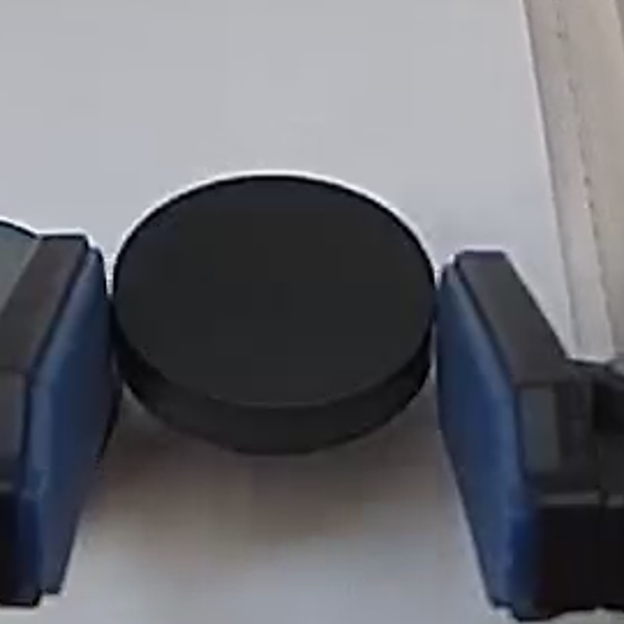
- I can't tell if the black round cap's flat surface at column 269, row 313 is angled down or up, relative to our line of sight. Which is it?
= up
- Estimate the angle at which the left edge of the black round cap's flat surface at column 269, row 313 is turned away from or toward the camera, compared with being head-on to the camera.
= away by 3 degrees
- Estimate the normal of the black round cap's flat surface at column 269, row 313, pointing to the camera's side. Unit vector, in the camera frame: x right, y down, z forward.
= x=-0.02, y=-0.59, z=-0.81
